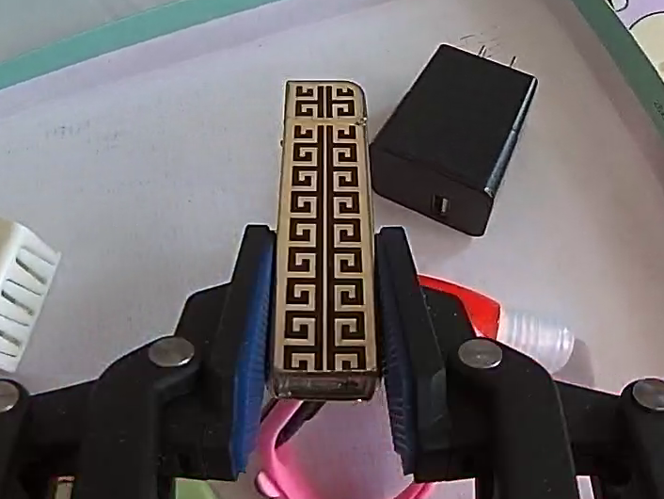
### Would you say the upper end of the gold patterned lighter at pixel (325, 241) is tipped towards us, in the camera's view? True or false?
False

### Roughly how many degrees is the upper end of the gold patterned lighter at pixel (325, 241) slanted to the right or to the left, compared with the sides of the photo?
1 degree left

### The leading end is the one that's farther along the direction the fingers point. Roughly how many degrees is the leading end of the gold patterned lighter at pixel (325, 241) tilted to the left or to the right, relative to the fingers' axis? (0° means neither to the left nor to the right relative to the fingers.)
1 degree left

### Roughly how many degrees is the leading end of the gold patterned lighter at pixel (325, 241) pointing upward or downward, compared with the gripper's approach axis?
25 degrees up

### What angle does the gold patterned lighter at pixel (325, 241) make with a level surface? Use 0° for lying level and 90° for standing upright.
12 degrees

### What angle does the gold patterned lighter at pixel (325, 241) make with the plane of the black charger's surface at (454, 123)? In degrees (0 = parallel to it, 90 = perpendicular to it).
9 degrees

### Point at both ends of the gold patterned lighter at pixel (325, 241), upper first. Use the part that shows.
(322, 80) and (329, 400)

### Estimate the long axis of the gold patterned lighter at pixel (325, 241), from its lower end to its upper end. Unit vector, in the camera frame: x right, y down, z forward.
[-0.03, -0.83, 0.56]

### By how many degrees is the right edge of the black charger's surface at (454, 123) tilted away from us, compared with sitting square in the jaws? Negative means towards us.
-5

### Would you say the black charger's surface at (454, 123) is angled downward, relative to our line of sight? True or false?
False

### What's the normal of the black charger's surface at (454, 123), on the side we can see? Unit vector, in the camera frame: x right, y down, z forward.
[-0.07, -0.42, -0.91]

